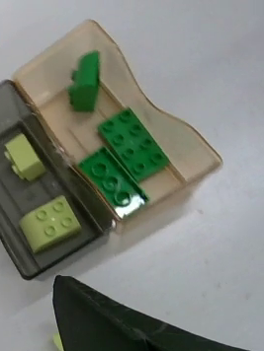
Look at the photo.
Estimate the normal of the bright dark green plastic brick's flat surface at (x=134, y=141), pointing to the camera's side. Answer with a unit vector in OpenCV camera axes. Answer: (0.03, -0.31, -0.95)
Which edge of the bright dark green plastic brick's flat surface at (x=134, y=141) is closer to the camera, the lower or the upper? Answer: lower
